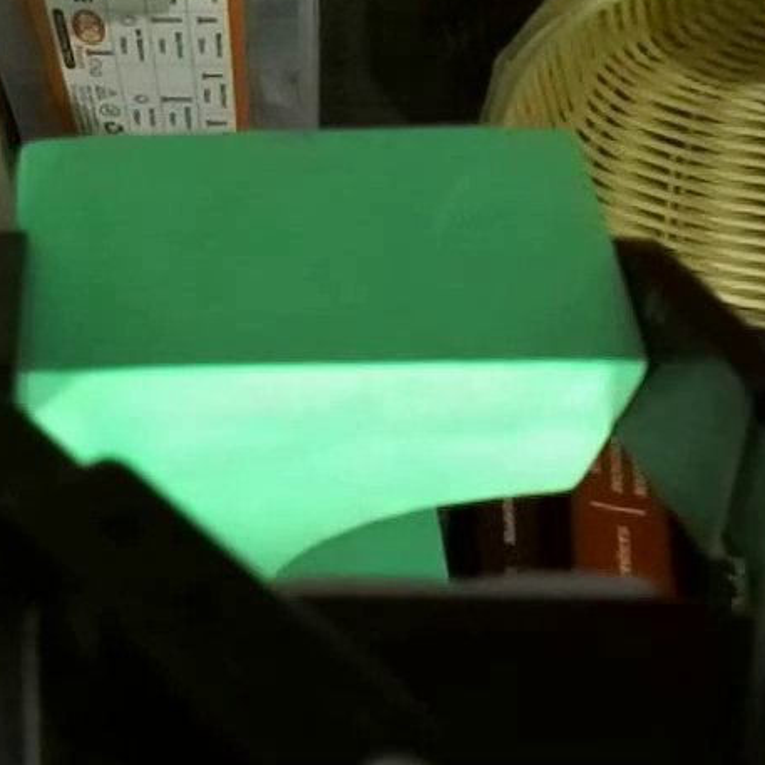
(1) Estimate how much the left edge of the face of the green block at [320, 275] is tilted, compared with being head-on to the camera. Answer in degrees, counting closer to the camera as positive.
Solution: 9
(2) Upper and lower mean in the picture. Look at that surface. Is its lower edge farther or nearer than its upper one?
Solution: Nearer
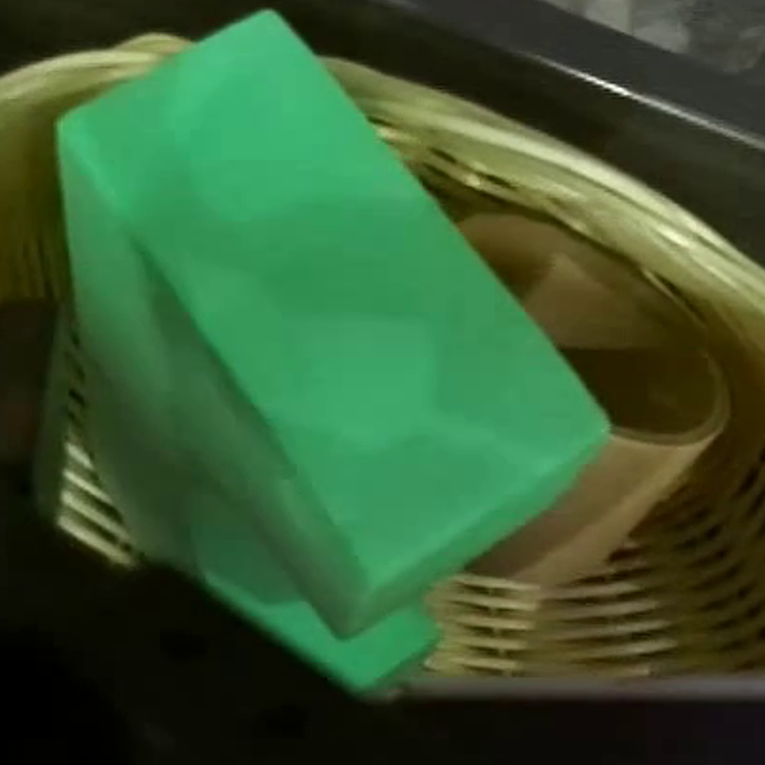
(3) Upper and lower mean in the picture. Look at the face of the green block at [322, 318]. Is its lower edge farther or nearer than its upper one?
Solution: Nearer
